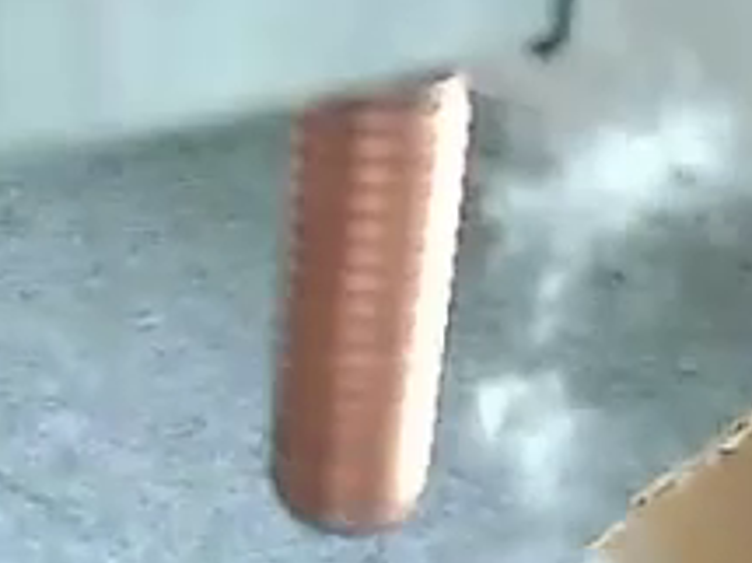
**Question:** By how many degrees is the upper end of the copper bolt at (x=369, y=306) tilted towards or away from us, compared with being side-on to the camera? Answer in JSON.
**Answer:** {"direction": "towards", "degrees": 23}

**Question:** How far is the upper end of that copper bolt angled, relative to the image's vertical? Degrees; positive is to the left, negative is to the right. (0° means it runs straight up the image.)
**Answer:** -5

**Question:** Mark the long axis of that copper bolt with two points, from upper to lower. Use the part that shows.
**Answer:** (x=390, y=71) and (x=349, y=534)

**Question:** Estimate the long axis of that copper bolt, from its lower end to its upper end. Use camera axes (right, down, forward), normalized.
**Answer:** [0.08, -0.93, -0.37]

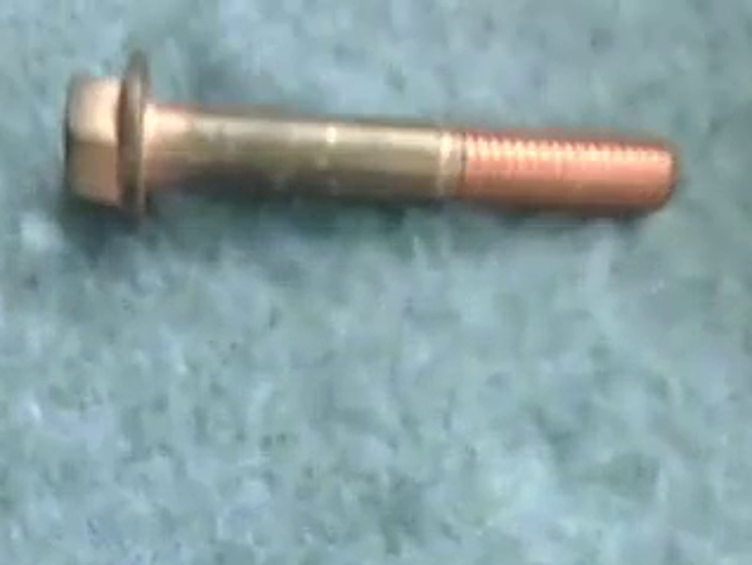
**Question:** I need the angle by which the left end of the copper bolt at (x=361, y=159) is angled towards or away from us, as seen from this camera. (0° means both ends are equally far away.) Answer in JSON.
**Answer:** {"direction": "towards", "degrees": 9}

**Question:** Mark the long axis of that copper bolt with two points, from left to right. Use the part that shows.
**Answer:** (x=66, y=140) and (x=675, y=180)

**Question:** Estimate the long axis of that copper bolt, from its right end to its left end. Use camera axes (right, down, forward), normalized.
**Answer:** [-0.98, -0.08, -0.18]

